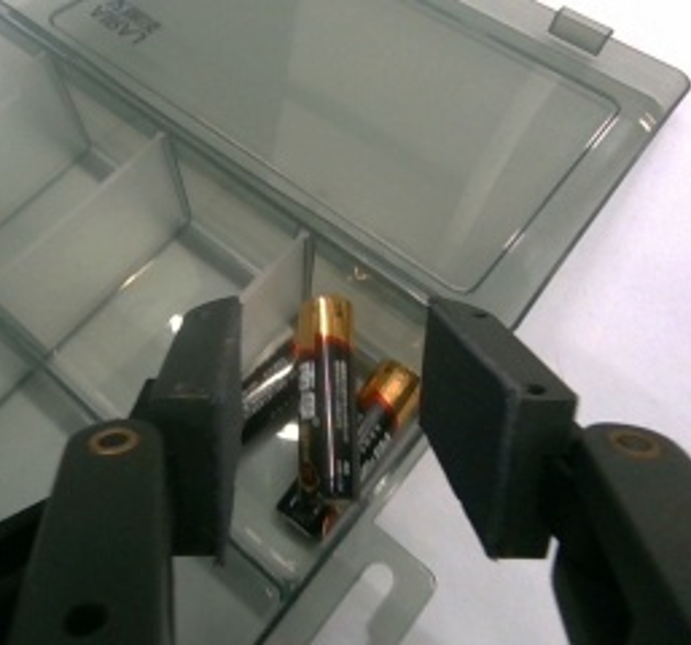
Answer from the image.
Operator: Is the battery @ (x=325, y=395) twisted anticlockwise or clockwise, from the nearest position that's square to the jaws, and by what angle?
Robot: 0°
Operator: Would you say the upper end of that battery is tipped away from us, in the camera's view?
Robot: Yes
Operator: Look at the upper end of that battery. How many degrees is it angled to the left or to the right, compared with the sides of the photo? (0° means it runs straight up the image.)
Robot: Left by 1°
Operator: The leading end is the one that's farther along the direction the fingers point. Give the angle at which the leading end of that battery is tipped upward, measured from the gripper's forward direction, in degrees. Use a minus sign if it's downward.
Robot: 47
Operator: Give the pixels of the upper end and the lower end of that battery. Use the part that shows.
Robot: (x=322, y=296) and (x=327, y=498)
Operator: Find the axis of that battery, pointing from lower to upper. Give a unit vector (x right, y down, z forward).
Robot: [-0.04, -0.91, 0.42]
